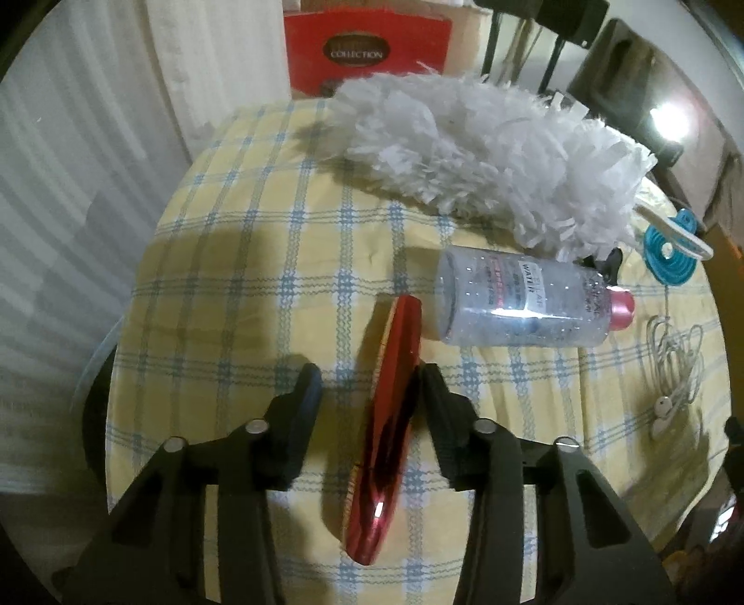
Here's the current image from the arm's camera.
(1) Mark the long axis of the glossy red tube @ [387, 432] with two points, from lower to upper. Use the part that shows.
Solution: [358, 564] and [409, 295]
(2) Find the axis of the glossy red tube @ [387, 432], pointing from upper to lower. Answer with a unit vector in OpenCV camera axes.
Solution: [-0.18, 0.88, -0.43]
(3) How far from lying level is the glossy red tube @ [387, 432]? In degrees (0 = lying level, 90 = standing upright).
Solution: 2 degrees
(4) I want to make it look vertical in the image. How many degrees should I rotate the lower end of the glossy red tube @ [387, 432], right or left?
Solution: turn it right by 11 degrees
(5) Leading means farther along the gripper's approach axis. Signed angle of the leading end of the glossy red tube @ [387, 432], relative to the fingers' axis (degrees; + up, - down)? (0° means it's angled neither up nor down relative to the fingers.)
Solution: 48
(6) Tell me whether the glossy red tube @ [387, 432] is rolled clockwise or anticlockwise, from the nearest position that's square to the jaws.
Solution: clockwise
